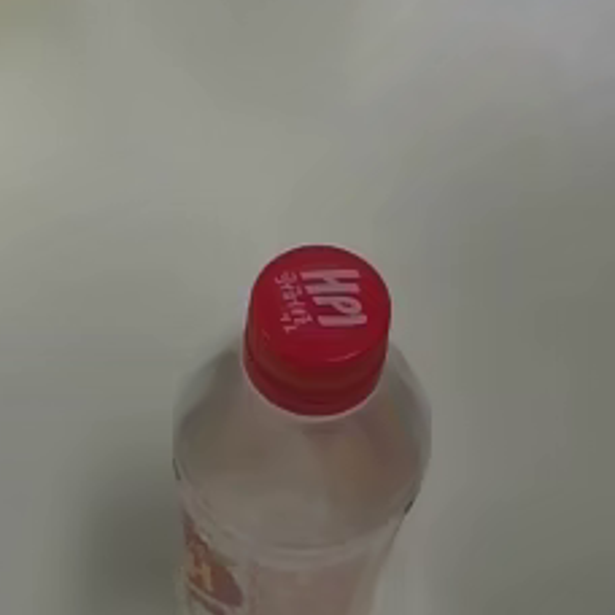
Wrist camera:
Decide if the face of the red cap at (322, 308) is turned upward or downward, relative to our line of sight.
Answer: Upward.
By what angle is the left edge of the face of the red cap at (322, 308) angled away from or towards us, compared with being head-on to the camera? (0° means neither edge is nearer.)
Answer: 5 degrees towards us.
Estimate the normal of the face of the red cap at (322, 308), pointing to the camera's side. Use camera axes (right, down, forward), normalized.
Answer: (0.06, -0.49, -0.87)
